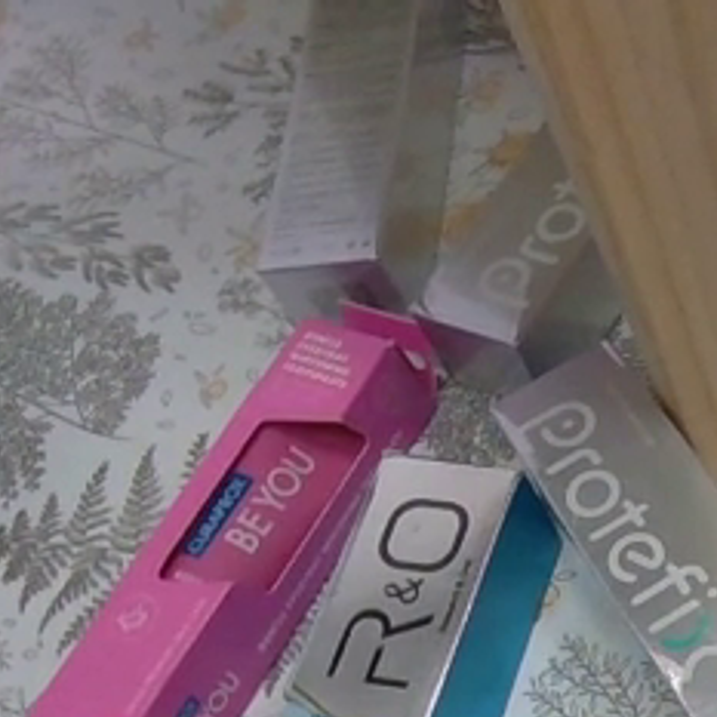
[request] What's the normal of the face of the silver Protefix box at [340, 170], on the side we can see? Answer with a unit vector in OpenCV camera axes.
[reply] (-0.42, -0.62, -0.66)
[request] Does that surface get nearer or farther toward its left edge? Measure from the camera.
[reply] Farther
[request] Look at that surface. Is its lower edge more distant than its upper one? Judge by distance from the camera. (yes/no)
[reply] No
